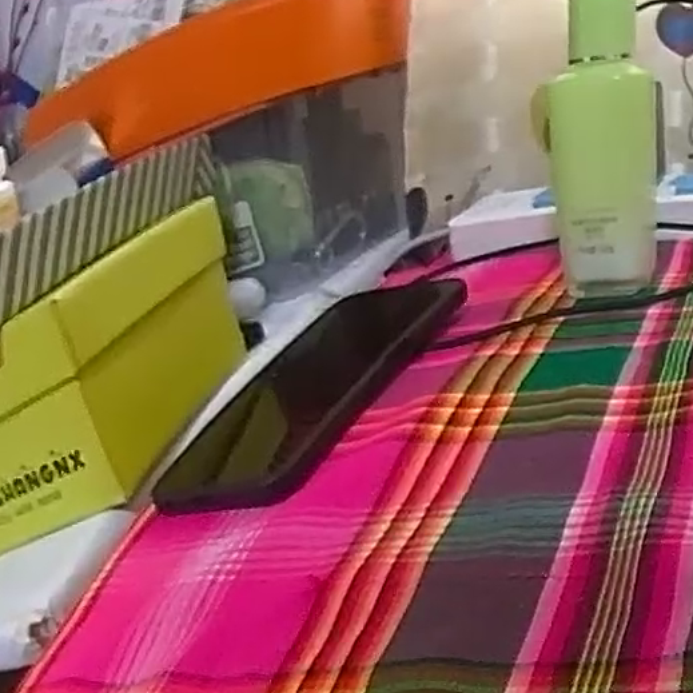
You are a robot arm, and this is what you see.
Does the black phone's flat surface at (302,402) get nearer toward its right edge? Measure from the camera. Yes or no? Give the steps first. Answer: Normal (right, down, forward): [-0.35, -0.88, -0.33]
Result: Yes.
